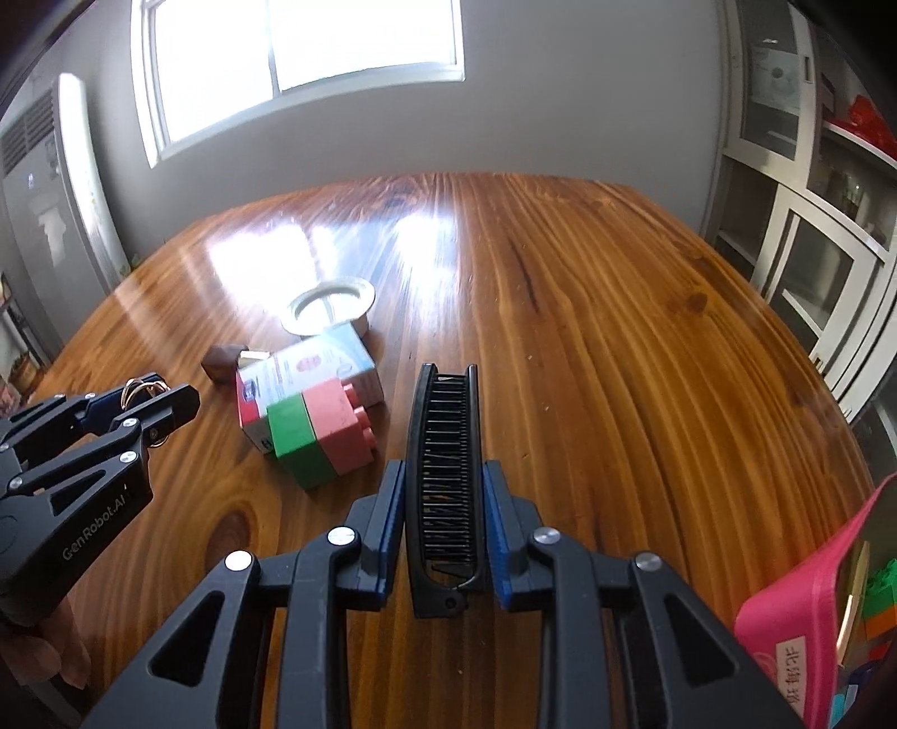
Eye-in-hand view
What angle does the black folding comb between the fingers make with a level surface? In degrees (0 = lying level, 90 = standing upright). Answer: 4°
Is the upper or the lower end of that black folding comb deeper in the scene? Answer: upper
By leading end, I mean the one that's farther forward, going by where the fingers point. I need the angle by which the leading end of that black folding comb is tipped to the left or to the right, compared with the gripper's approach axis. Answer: 0°
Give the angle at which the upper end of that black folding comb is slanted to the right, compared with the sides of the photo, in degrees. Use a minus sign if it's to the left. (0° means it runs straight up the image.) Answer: 0
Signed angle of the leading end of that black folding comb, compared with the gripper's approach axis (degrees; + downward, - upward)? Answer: -36
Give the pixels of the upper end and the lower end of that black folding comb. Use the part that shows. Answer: (x=445, y=363) and (x=445, y=618)
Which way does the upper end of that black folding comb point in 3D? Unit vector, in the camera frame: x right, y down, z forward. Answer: [-0.01, -0.74, 0.67]
